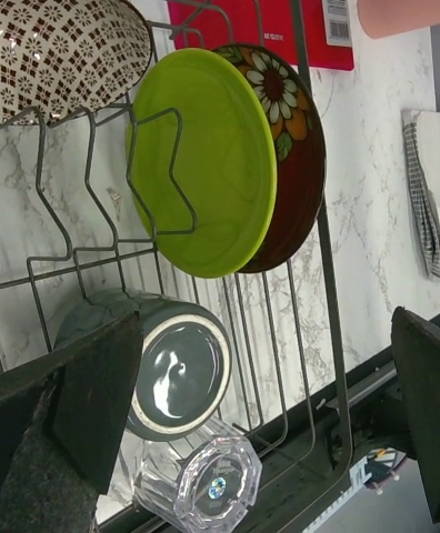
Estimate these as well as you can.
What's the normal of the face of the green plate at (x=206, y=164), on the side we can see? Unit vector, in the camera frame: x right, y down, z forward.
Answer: [-0.72, 0.21, -0.66]
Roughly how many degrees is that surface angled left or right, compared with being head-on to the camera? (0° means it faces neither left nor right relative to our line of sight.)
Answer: 48 degrees left
